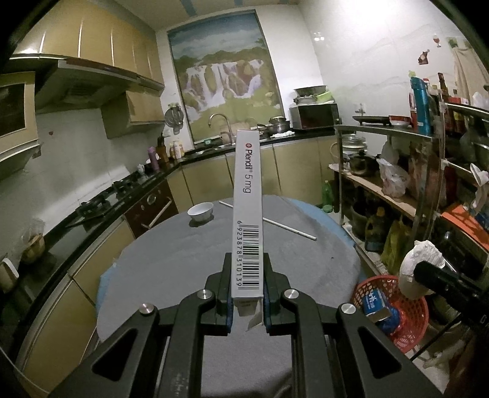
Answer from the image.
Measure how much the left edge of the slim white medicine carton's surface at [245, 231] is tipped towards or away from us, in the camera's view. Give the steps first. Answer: Normal (right, down, forward): (0.09, -0.43, -0.90)
Result: towards by 6°
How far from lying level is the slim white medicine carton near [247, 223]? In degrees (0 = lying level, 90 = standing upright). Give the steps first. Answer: Ends: lower [247, 315]; upper [246, 130]
Axis, upper to lower (right, down, forward): (0.00, 0.90, -0.44)
Up: (-0.21, -0.90, -0.38)
Result: 40°
